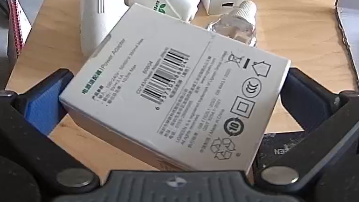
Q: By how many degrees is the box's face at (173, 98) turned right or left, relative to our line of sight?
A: left by 2 degrees
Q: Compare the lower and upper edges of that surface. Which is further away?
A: upper
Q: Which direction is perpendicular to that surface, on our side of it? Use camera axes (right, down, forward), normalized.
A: x=-0.01, y=-0.41, z=-0.91
